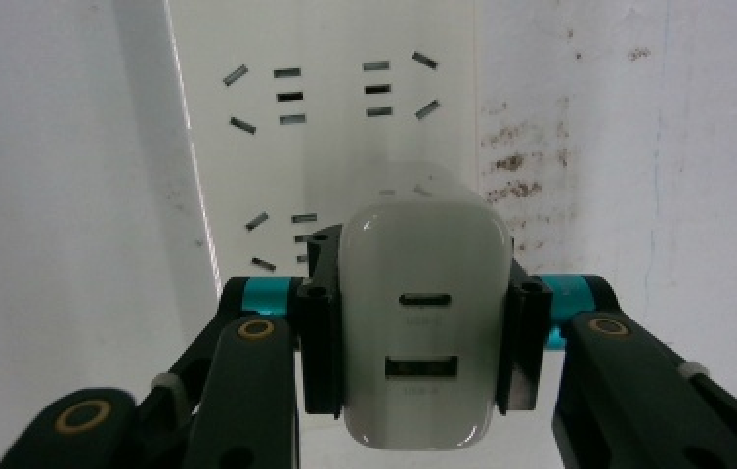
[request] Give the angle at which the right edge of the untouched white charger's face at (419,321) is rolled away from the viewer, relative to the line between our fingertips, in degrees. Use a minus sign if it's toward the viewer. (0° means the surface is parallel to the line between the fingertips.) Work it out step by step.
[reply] Normal (right, down, forward): (0.04, 0.27, -0.96)
Line between the fingertips: (1.00, 0.01, 0.02)
Result: 1
